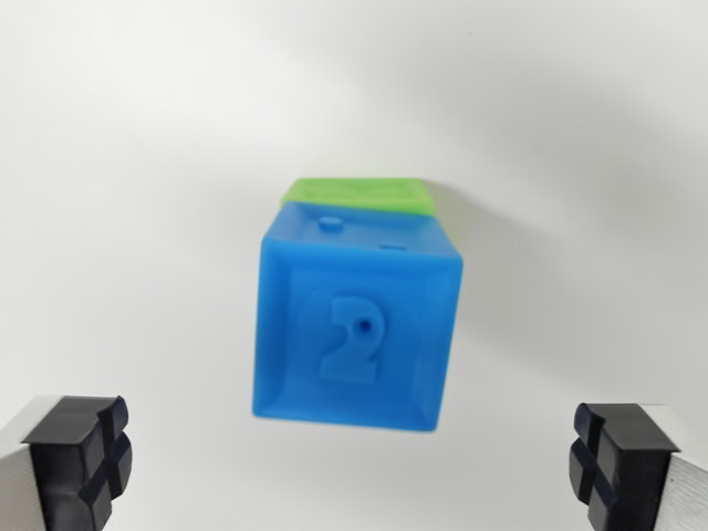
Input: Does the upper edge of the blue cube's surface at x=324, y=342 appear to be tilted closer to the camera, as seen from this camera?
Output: Yep.
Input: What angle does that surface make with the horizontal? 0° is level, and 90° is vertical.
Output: 3 deg.
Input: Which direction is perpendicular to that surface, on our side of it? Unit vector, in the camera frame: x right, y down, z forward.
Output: [0.01, 0.25, -0.97]
